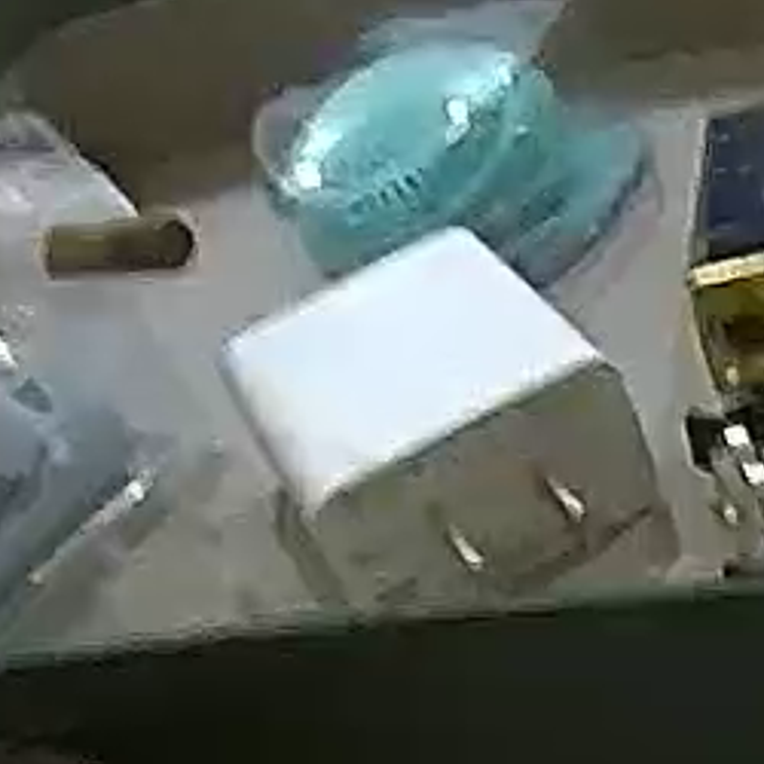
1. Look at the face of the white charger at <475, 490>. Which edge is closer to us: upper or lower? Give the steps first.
Normal (right, down, forward): x=0.22, y=0.23, z=-0.95
Result: the upper edge
